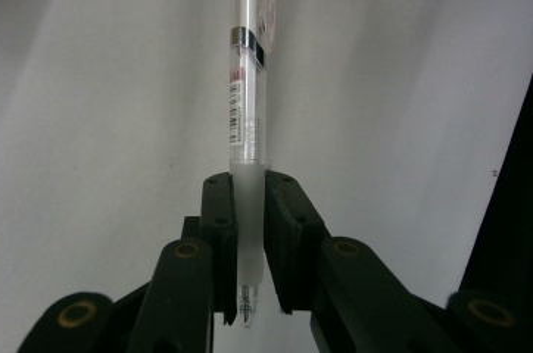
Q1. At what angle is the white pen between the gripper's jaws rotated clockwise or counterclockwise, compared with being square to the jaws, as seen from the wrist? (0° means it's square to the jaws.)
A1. 1 deg CCW

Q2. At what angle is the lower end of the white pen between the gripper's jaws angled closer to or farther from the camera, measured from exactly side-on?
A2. 2 deg farther

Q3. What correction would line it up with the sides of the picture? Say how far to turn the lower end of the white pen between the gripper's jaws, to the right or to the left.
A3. turn it 1 deg left

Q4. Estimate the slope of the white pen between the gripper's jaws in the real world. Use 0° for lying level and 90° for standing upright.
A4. 6 deg

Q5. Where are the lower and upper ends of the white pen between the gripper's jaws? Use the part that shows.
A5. column 251, row 326 and column 246, row 0

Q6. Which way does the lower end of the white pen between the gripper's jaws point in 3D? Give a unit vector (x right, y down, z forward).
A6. [0.01, 1.00, 0.06]

